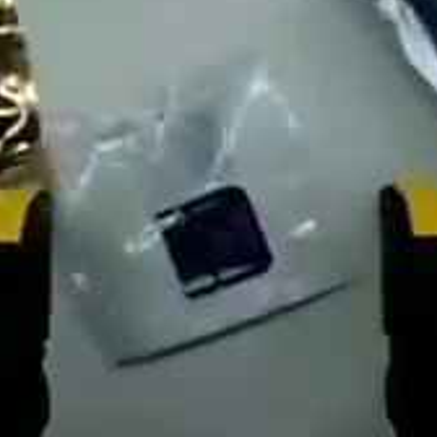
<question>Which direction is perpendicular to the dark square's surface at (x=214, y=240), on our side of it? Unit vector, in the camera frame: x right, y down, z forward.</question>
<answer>x=0.02, y=-0.10, z=-0.99</answer>
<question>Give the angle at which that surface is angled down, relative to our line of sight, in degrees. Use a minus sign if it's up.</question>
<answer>-3</answer>
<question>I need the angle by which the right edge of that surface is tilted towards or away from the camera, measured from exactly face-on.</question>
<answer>Away from the camera by 1°.</answer>
